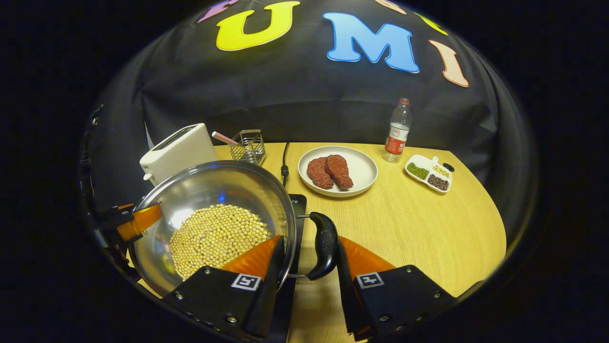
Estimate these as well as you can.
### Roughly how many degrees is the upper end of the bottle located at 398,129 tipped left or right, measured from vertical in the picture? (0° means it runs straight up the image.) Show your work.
Ends: upper 404,97; lower 389,161
Result: Right by 14 degrees

